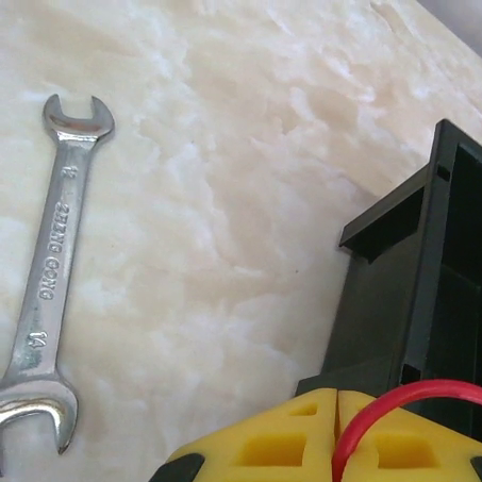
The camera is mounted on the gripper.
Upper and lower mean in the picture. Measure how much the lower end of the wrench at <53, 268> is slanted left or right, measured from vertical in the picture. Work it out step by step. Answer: Ends: lower <24, 458>; upper <80, 93>
Result: 9 deg left
